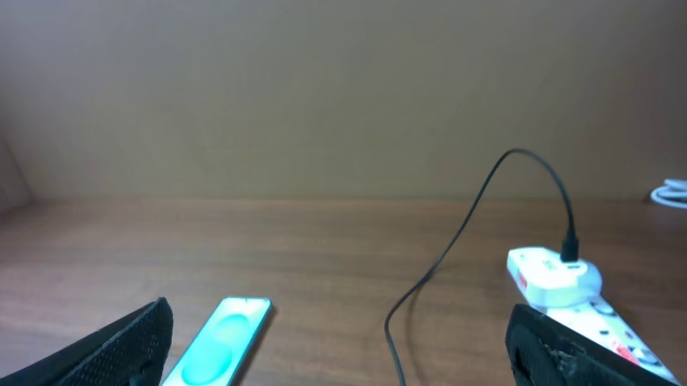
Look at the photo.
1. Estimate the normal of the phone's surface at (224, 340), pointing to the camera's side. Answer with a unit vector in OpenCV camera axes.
[-0.14, -0.90, -0.40]
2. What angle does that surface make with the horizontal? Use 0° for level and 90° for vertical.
2 degrees.
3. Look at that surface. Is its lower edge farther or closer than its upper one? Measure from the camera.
Closer.
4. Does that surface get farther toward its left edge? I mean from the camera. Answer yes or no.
Yes.
